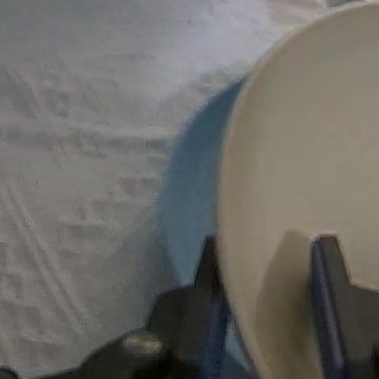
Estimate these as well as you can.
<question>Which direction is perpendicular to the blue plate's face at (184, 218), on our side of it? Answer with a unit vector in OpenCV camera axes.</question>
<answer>[0.33, -0.61, -0.72]</answer>
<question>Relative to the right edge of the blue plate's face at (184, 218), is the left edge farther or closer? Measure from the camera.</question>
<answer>closer</answer>
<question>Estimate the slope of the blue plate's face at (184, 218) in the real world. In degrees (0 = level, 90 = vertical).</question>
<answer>18°</answer>
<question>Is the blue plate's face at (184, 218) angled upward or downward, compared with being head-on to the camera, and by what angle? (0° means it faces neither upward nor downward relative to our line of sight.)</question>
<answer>up by 37°</answer>
